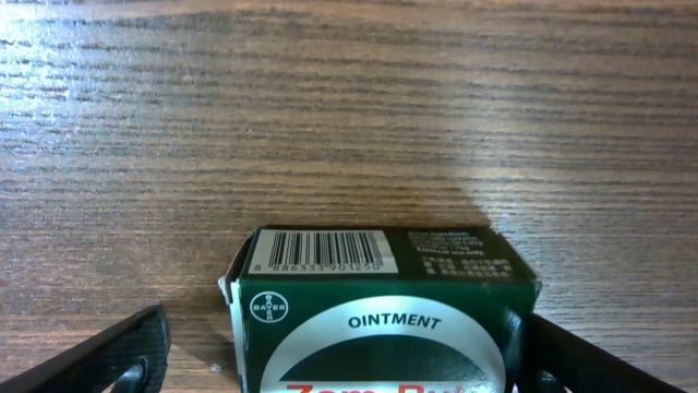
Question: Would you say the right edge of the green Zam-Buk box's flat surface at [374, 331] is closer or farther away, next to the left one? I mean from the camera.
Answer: Farther away

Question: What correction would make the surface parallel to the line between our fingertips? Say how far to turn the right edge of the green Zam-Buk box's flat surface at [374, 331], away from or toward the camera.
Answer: Turn it 4° toward the camera

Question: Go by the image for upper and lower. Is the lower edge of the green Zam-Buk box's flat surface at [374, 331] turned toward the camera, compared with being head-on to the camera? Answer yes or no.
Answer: No

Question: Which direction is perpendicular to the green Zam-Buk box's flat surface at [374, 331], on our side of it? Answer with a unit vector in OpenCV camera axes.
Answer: [0.07, 0.31, -0.95]

